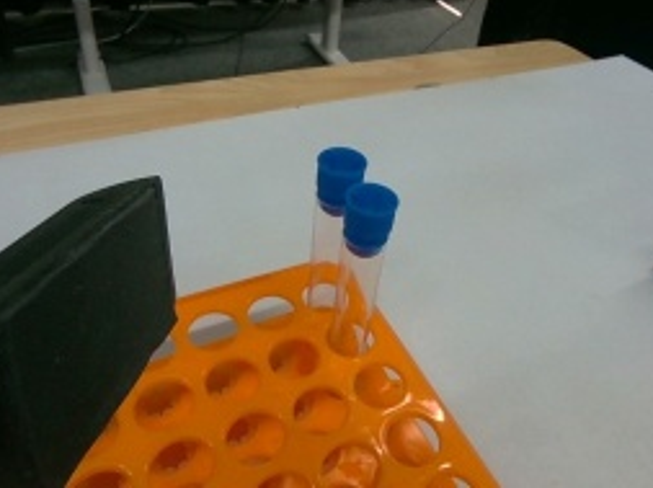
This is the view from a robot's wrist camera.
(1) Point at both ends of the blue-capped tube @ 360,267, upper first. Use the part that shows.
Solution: 375,184 and 345,355
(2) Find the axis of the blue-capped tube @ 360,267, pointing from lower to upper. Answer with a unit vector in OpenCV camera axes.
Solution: (0.08, -0.71, -0.70)
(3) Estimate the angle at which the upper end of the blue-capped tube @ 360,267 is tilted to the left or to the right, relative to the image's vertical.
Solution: right by 10 degrees
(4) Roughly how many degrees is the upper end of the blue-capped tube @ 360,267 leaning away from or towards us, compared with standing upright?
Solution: towards by 1 degree
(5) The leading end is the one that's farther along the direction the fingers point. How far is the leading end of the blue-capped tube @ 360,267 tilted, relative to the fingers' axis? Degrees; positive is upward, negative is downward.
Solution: -70
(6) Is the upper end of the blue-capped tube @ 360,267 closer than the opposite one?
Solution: yes
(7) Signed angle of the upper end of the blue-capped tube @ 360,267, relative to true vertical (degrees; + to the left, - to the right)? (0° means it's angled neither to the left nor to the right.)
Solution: -1
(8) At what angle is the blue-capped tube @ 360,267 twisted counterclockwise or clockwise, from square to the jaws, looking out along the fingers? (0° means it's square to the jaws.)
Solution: CW by 10 degrees
